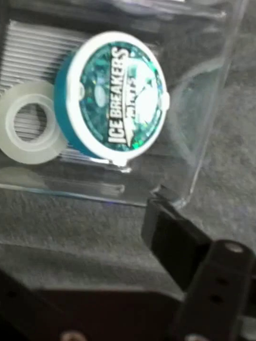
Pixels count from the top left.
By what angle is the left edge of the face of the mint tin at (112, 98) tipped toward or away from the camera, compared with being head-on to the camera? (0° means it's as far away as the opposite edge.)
Toward the camera by 38°
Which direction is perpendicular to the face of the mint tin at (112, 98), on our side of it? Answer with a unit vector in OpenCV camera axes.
x=0.64, y=0.00, z=-0.77
